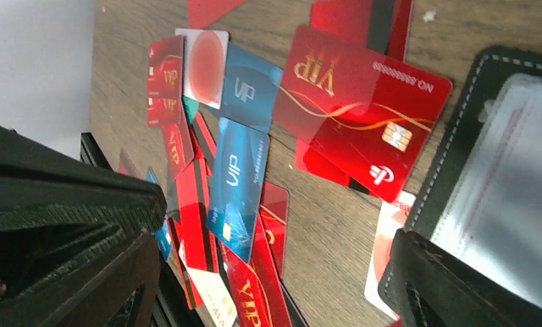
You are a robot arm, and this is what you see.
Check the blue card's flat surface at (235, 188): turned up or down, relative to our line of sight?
Down.
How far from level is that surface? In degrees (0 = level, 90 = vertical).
1°.
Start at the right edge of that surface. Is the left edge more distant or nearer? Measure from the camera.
More distant.
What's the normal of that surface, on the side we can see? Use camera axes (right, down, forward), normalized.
(-0.76, 0.08, -0.65)
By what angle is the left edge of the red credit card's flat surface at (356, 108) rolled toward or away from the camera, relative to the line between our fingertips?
50° away from the camera.
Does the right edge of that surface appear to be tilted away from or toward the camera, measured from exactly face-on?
Toward the camera.
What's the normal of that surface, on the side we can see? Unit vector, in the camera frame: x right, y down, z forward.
(-0.77, 0.09, -0.63)
